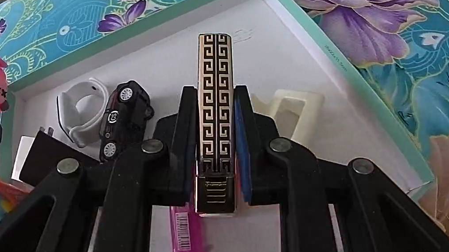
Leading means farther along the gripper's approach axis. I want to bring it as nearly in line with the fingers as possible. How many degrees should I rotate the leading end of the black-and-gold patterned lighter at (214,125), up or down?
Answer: turn it down by 44°
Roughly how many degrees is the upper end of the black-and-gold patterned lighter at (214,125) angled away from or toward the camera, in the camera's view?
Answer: away by 11°
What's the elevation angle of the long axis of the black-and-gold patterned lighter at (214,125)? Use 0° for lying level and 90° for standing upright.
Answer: 11°
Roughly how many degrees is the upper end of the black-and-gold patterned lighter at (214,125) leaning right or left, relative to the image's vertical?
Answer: left by 2°
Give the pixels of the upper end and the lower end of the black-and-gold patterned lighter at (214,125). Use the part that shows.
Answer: (211,33) and (217,215)
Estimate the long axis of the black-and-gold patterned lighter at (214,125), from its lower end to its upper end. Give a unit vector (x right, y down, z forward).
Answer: x=-0.04, y=-0.99, z=0.16
